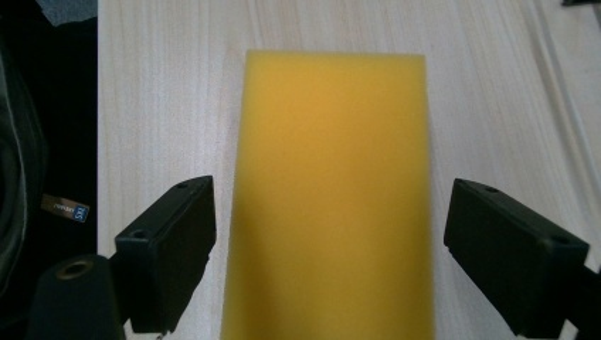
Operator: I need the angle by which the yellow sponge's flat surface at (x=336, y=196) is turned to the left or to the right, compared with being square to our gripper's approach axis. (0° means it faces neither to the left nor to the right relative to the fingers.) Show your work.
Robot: Normal (right, down, forward): [-0.02, -0.19, -0.98]
Fingers: [-0.01, -0.31, 0.95]
Result: to the left by 2°
